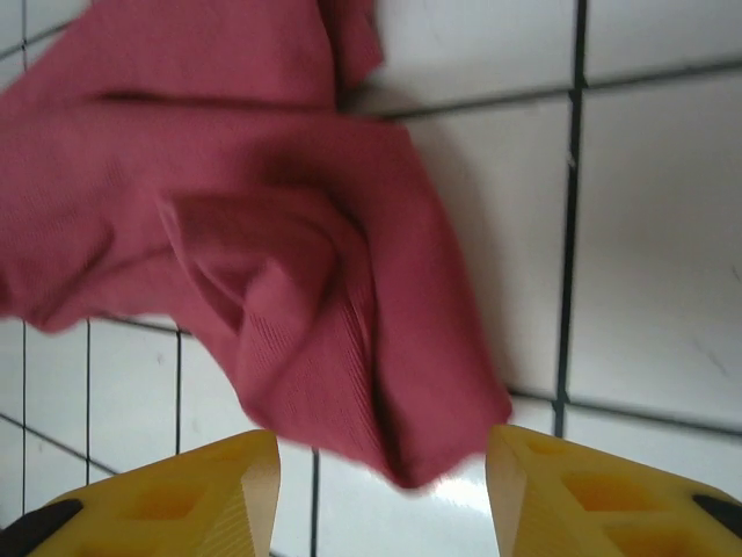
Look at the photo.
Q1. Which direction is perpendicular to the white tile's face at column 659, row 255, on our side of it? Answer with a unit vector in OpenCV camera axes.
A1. x=-0.53, y=0.01, z=-0.85

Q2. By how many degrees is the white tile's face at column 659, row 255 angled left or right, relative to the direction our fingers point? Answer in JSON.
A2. {"direction": "left", "degrees": 34}

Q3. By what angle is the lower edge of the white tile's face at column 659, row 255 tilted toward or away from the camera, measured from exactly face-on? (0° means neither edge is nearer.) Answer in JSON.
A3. {"direction": "toward", "degrees": 2}

